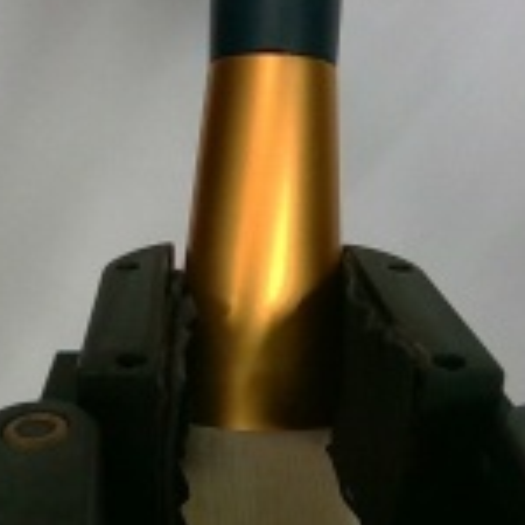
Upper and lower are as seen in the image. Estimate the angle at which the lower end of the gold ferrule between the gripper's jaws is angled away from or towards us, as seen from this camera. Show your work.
Ends: lower (261,430); upper (270,54)
Axis, upper to lower (right, down, forward): (-0.02, 1.00, -0.08)
Result: towards by 6 degrees
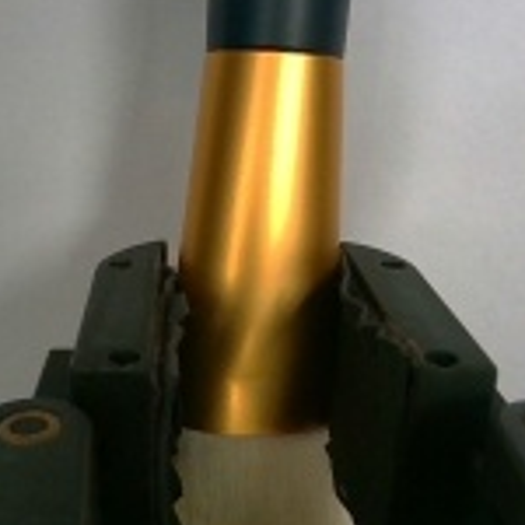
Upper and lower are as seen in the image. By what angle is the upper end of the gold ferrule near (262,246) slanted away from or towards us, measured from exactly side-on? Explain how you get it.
Ends: upper (271,51); lower (253,436)
Axis, lower to upper (right, down, forward): (0.04, -1.00, -0.04)
Result: towards by 1 degree
